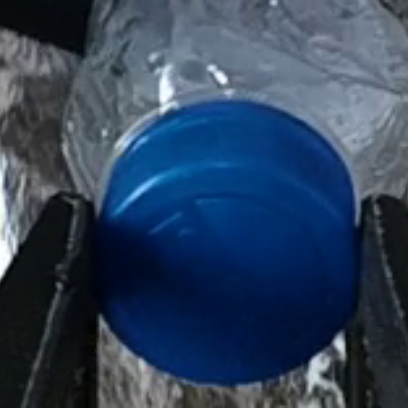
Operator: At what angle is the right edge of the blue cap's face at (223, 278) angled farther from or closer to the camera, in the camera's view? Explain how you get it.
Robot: Normal (right, down, forward): (-0.05, 0.41, -0.91)
Result: 2 deg closer to the camera
